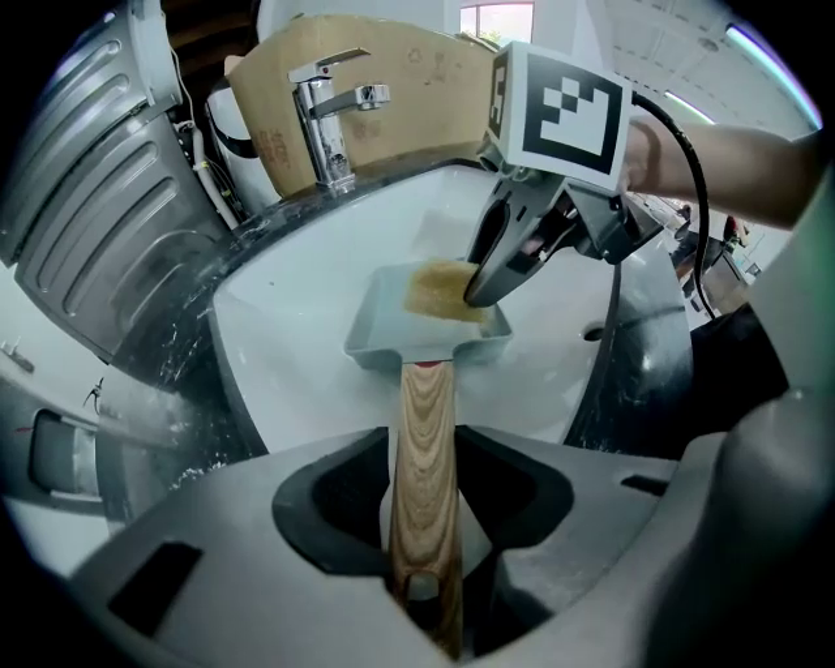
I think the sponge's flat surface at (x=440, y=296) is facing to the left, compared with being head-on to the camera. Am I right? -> no
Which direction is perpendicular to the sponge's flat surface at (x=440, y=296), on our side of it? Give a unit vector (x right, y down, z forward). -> [0.08, 0.30, -0.95]
